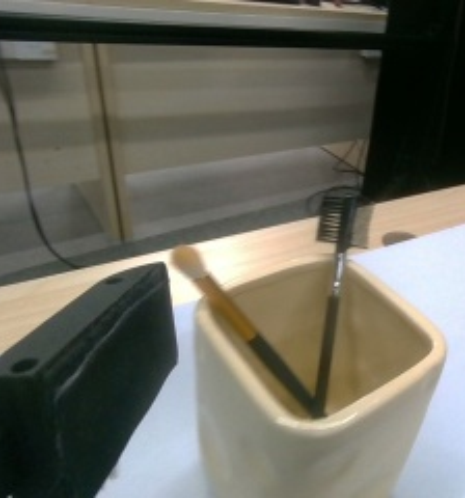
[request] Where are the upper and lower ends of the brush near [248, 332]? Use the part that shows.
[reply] [175, 247] and [320, 417]
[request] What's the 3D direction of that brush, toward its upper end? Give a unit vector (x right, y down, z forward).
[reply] x=-0.56, y=-0.74, z=-0.37
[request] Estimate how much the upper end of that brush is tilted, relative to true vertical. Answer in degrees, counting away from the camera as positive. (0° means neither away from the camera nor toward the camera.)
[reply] 5
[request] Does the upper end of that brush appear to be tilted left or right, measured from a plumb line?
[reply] Left.
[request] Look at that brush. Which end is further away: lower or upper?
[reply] Lower.
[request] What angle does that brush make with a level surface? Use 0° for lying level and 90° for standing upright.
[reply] 54°.
